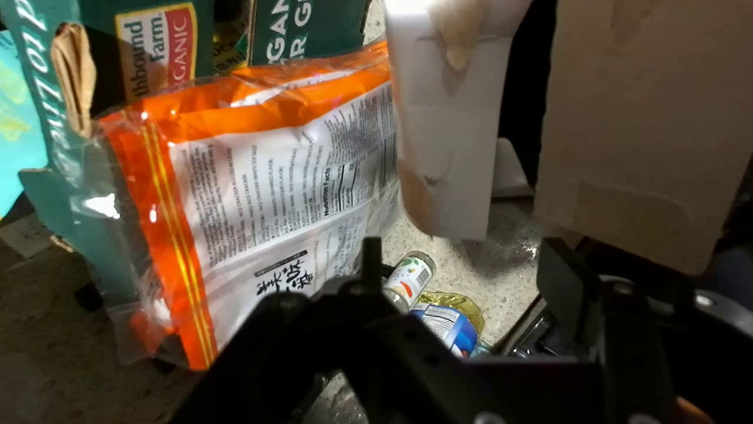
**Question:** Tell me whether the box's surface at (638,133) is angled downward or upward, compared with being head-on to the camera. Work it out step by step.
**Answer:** Normal (right, down, forward): x=-0.68, y=0.39, z=-0.62
Result: downward

